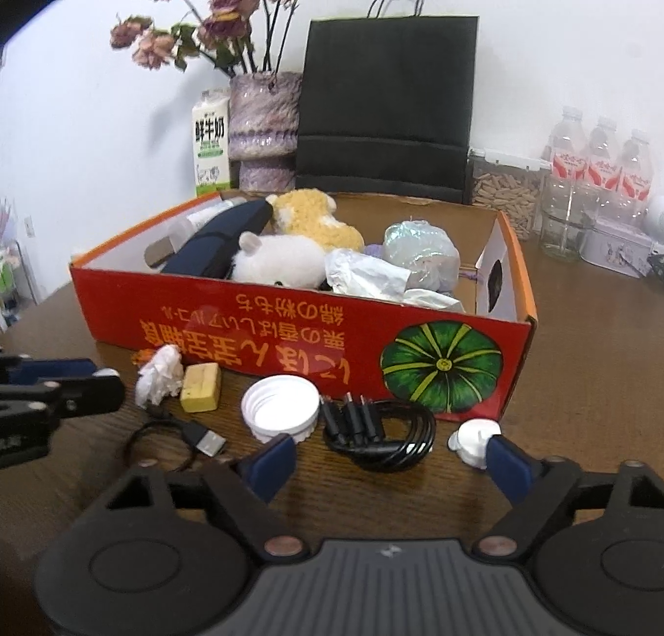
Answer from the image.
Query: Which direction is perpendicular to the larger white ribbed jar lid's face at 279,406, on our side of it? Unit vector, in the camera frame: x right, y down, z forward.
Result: x=-0.08, y=-0.81, z=-0.59
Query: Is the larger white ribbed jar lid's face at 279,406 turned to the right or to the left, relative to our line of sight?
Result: Left.
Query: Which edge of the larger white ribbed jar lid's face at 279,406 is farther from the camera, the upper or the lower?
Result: Upper.
